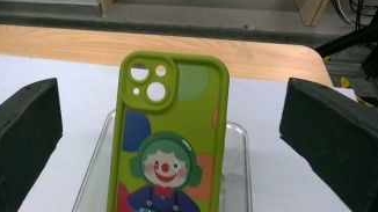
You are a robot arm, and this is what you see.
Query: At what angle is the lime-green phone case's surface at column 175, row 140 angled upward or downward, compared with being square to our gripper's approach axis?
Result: 22° up.
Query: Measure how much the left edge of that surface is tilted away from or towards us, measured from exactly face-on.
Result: 4° away.
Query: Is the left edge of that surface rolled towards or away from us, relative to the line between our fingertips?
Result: Away.
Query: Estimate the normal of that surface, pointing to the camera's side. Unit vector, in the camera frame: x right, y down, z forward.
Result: x=-0.02, y=0.06, z=-1.00
